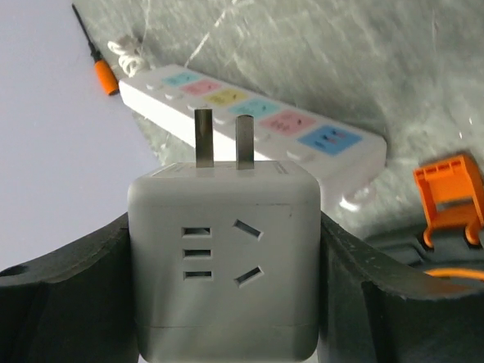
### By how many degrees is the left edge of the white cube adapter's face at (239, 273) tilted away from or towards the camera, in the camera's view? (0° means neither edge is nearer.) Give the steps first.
Normal (right, down, forward): x=-0.02, y=0.09, z=-1.00
Result: away by 1°

